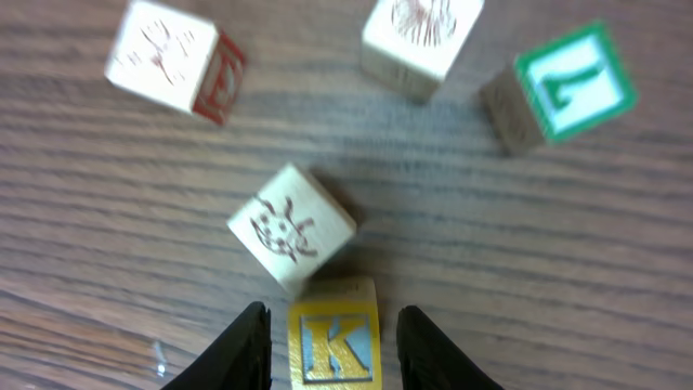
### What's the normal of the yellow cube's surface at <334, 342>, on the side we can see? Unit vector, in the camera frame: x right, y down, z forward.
x=-0.03, y=-0.12, z=-0.99

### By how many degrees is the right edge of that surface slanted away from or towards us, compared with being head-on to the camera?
towards us by 4°

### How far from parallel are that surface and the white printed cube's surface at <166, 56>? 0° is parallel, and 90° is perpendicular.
7°

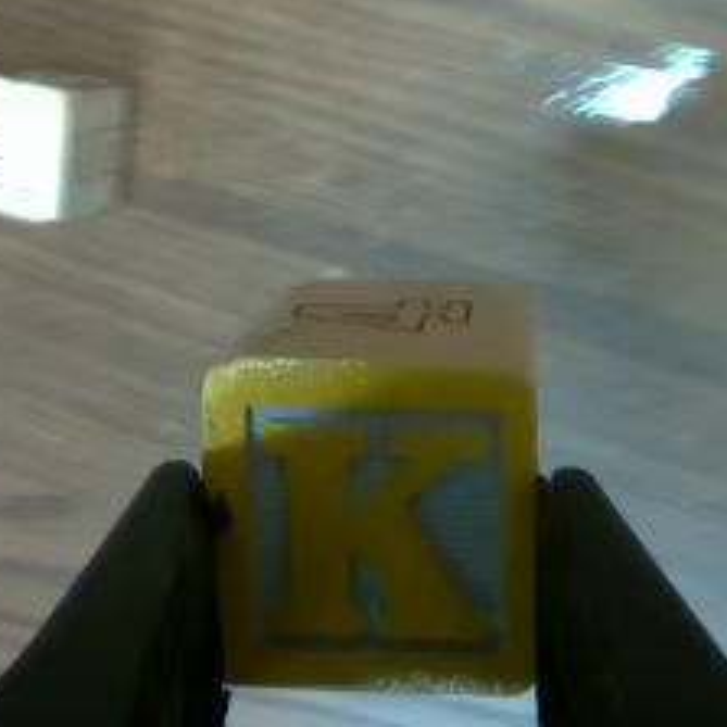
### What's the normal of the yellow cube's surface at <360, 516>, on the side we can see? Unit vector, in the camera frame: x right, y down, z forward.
x=-0.10, y=0.22, z=-0.97

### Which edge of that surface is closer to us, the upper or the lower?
the upper edge

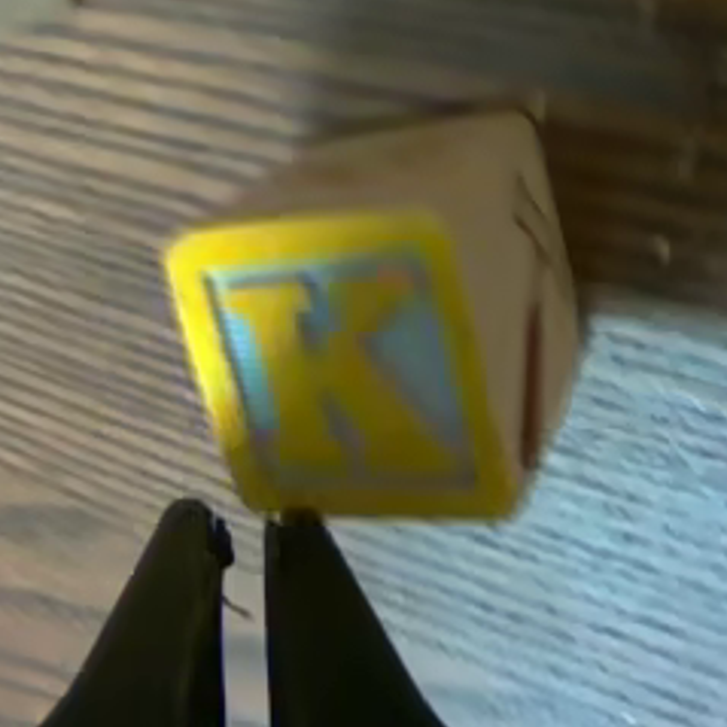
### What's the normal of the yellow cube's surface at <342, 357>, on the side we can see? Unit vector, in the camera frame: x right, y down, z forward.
x=-0.31, y=0.44, z=-0.84

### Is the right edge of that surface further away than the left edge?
no

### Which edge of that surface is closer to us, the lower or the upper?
the upper edge

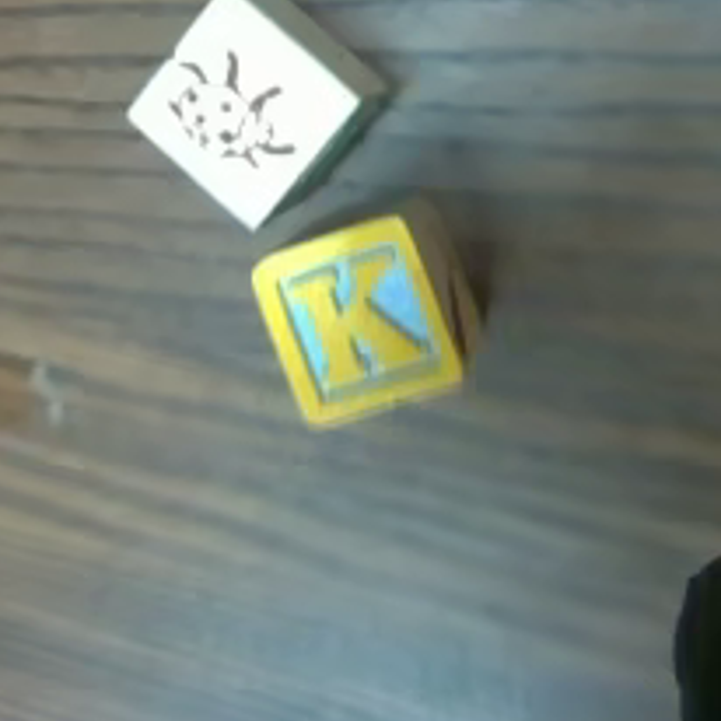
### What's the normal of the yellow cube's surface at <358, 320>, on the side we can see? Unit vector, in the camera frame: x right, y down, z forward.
x=-0.23, y=0.32, z=-0.92

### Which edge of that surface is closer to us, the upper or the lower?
the upper edge

